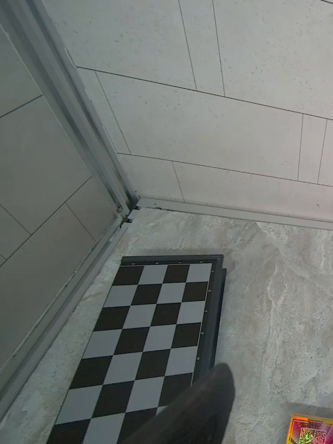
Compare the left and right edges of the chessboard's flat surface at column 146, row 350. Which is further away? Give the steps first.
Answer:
Normal (right, down, forward): (-0.24, -0.66, -0.71)
Result: The left edge
